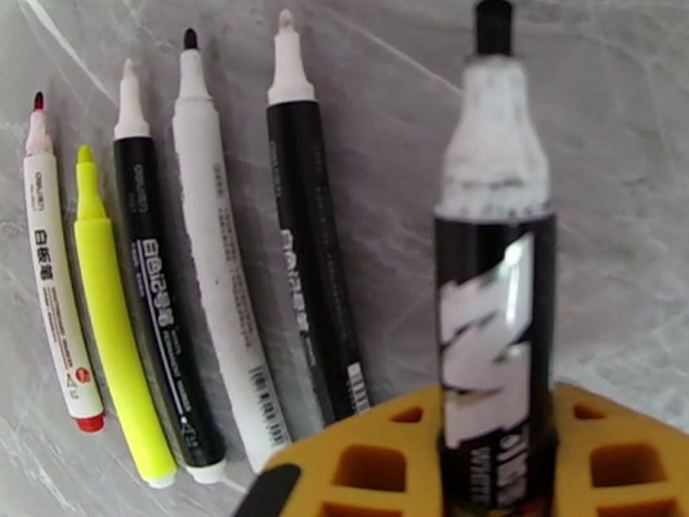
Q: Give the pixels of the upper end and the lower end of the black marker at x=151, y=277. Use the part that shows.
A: x=129, y=61 and x=214, y=483
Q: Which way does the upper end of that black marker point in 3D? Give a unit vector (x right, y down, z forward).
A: [-0.18, -0.98, -0.06]
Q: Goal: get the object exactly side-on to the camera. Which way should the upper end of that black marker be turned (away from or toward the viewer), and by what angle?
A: turn it away from the viewer by 3°
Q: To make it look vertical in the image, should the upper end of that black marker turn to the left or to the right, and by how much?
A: turn it right by 11°
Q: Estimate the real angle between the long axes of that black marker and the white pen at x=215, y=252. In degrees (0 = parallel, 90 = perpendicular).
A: 1°
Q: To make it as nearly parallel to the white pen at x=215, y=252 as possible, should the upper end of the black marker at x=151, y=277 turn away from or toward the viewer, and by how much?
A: turn it away from the viewer by 1°
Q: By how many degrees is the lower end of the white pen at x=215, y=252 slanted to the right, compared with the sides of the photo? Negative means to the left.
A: 11
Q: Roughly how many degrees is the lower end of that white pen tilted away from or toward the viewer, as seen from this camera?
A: 0°
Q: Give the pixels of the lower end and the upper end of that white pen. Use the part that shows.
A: x=277, y=467 and x=190, y=29
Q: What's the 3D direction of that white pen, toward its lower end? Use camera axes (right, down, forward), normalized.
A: [0.20, 0.98, 0.05]
